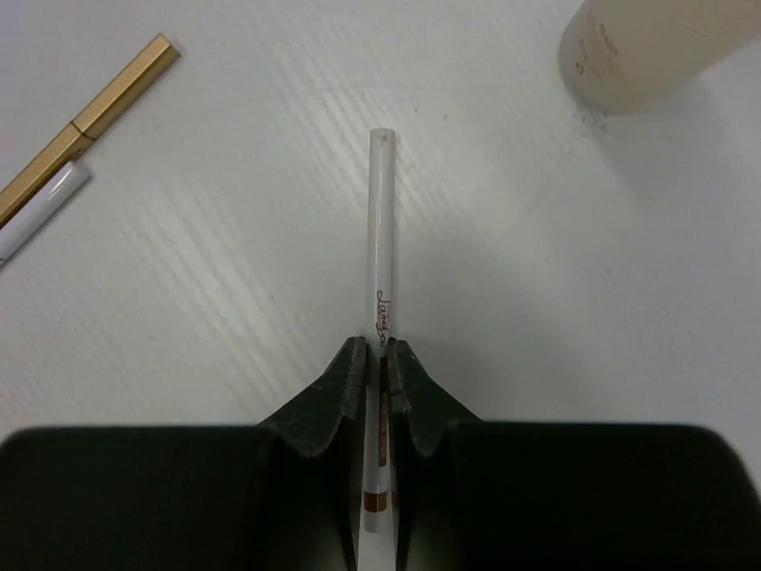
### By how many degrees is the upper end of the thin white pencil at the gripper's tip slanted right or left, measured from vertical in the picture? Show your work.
Ends: upper (382, 128); lower (374, 531)
Result: 1 deg right

